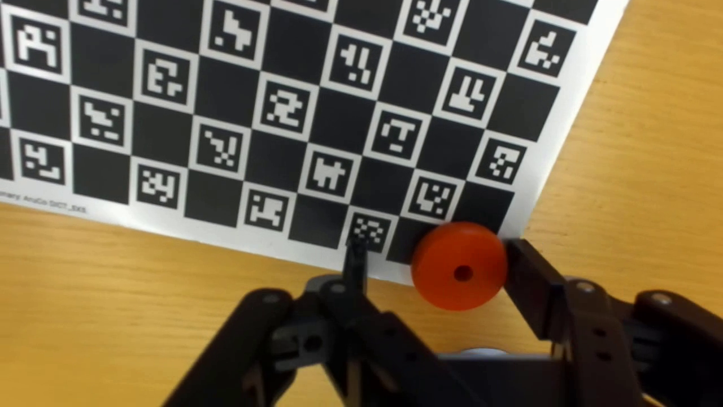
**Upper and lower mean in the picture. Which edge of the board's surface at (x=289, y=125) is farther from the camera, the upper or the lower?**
Lower

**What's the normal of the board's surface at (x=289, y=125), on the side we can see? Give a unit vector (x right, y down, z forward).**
[0.02, 0.40, -0.92]

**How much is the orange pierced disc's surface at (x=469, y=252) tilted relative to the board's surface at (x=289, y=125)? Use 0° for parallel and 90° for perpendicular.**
2°

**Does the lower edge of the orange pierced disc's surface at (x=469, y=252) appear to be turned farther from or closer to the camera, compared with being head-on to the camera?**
Farther

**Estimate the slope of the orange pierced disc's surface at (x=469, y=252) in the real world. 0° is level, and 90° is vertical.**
3°

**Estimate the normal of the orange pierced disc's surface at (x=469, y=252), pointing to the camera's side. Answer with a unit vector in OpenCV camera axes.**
[0.04, 0.36, -0.93]

